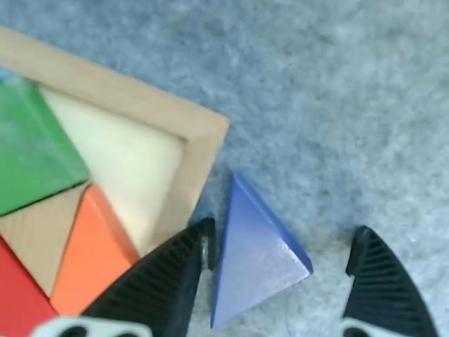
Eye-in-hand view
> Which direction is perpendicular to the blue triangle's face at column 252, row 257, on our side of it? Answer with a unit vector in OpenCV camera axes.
[-0.04, 0.34, -0.94]
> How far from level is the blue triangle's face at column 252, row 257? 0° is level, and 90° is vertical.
1 deg
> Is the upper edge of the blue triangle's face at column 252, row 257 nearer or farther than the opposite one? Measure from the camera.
nearer
